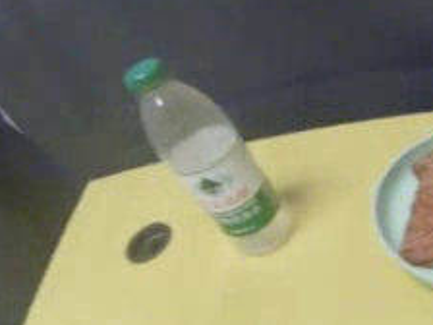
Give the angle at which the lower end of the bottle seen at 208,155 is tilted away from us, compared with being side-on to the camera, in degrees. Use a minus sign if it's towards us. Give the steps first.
Ends: lower 280,246; upper 134,65
Axis, upper to lower (right, down, forward): (0.52, 0.76, 0.38)
Result: 22
